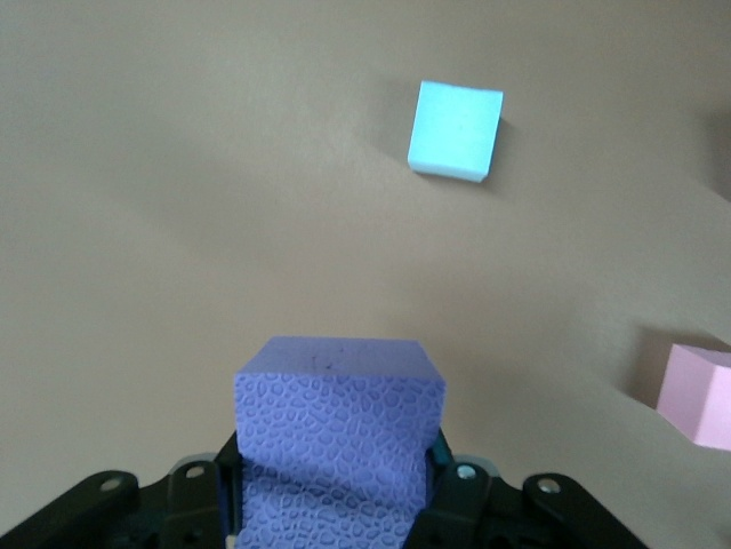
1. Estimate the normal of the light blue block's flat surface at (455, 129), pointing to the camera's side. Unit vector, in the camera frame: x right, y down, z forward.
[-0.15, 0.12, -0.98]
